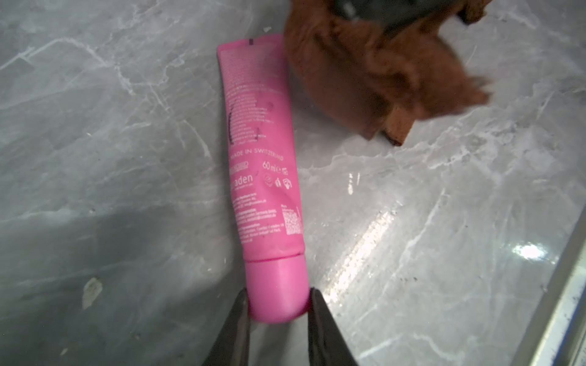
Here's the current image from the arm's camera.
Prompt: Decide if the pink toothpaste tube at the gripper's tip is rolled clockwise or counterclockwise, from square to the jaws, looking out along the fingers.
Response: counterclockwise

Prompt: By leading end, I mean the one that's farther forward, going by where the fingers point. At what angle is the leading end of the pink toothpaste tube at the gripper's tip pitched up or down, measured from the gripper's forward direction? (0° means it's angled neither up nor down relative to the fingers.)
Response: up by 48°

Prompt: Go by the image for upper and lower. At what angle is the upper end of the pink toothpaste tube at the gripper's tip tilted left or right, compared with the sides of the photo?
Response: left by 7°

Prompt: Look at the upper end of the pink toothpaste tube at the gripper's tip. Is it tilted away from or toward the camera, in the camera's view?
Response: away

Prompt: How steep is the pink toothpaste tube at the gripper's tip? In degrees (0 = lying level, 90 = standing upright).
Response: 4°

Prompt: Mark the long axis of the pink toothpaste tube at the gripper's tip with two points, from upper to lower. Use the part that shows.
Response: (247, 36) and (280, 323)

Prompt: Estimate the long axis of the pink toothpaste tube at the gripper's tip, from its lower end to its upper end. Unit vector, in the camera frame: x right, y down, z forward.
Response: [-0.15, -0.95, 0.26]

